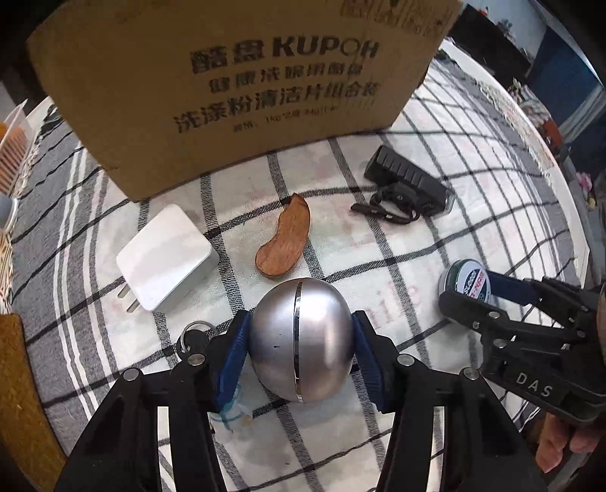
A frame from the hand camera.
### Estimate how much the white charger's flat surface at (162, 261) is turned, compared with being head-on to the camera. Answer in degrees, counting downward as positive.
-15

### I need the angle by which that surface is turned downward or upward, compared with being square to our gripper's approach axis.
30 deg upward

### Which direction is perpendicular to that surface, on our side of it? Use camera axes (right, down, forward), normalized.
(0.15, -0.29, -0.94)

